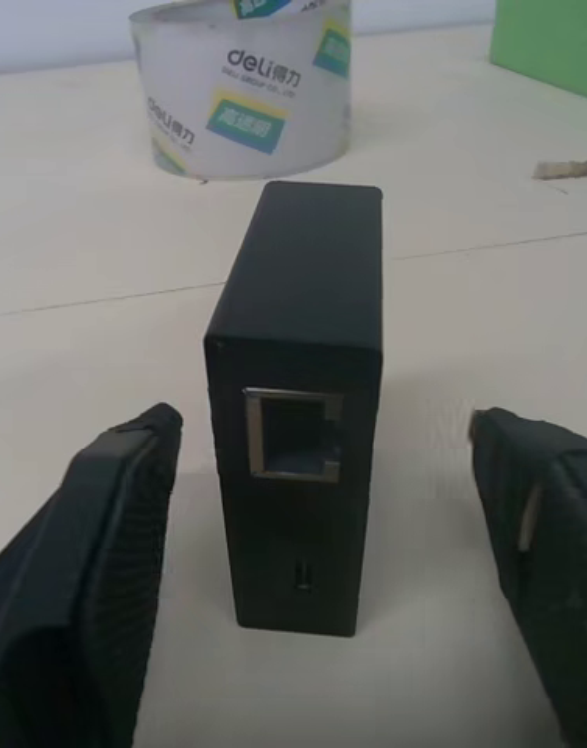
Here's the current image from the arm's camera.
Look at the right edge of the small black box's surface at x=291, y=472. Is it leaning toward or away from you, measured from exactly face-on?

toward

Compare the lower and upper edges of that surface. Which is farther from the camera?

lower

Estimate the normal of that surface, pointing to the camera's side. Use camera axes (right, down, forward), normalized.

(-0.11, 0.50, -0.86)

